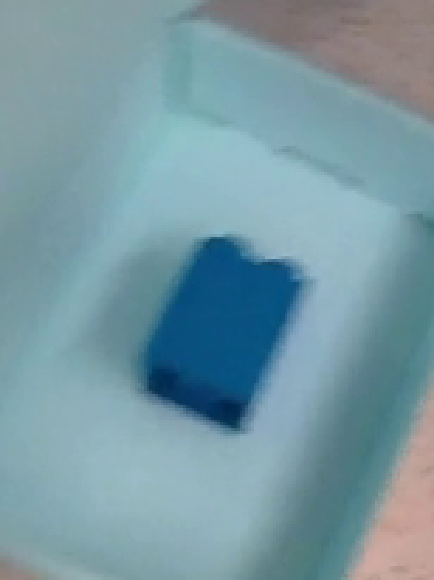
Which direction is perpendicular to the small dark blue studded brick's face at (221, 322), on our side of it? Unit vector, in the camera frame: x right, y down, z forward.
(0.06, -0.38, -0.92)
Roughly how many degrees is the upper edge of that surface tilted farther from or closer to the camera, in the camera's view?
21° farther from the camera
